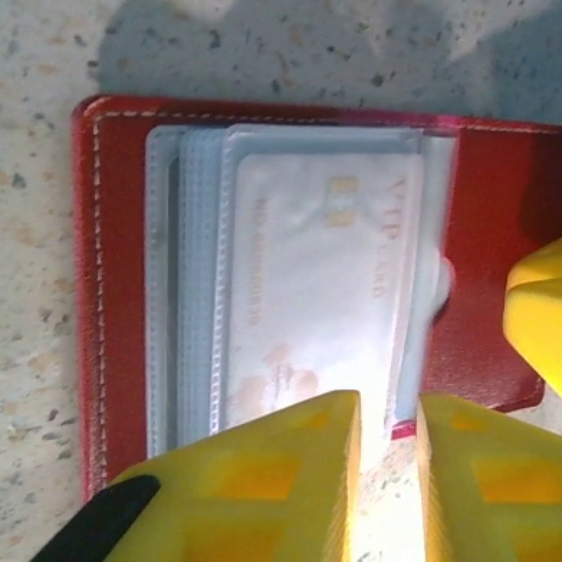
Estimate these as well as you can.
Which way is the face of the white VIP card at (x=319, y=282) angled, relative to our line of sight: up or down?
down
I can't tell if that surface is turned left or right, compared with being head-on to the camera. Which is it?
right
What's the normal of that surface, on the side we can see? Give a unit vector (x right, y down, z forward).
(0.56, 0.31, -0.76)
